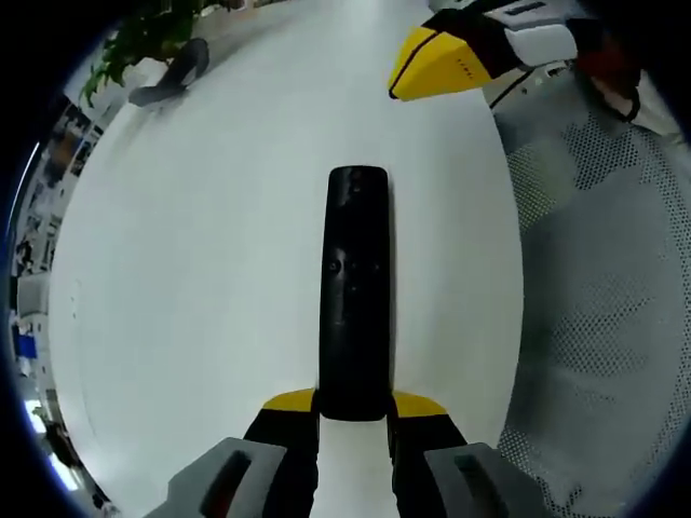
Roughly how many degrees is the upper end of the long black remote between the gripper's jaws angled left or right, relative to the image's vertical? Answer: 1 degree right
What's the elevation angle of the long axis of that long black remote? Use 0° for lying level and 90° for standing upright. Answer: 1 degree
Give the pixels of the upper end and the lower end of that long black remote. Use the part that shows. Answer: (358, 166) and (351, 420)
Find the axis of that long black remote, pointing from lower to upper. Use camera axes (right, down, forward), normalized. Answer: [0.03, -0.97, 0.23]
